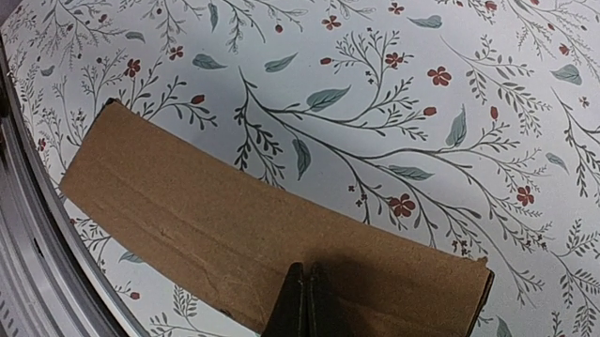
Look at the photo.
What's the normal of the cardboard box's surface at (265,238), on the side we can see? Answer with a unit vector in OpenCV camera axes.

[-0.10, -0.27, -0.96]

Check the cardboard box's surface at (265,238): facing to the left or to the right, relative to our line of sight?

Left.

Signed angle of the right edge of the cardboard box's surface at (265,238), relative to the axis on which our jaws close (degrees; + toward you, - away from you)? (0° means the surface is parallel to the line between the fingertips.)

5

